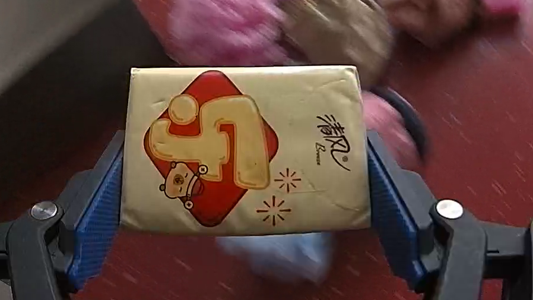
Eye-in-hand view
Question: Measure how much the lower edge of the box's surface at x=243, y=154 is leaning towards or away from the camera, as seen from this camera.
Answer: 7 degrees towards the camera

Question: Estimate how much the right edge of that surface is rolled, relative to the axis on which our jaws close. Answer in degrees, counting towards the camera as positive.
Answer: 0

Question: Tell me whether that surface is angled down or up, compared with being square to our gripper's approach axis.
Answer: Up

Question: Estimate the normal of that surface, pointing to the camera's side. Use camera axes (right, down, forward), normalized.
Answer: (0.05, -0.13, -0.99)

